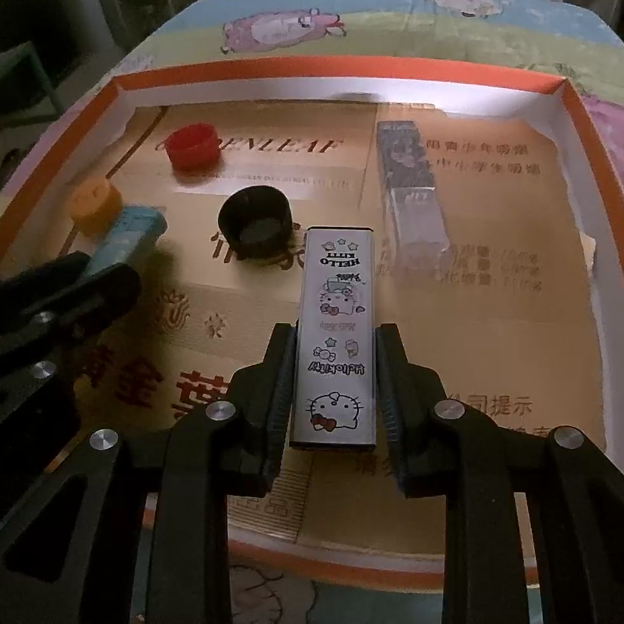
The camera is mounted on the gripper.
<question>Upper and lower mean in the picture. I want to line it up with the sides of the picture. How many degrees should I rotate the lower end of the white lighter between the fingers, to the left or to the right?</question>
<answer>turn it to the right by 4°</answer>
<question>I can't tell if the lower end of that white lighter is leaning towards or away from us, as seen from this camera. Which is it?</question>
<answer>towards us</answer>
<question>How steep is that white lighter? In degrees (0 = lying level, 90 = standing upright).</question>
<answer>4°</answer>
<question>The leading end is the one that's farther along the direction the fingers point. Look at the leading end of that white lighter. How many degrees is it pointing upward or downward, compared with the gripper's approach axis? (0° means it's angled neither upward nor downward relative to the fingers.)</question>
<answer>upward by 41°</answer>
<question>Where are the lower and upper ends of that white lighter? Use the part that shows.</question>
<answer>column 328, row 448 and column 343, row 227</answer>
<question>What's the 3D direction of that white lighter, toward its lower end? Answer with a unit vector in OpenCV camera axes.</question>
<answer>[-0.09, 0.92, -0.37]</answer>
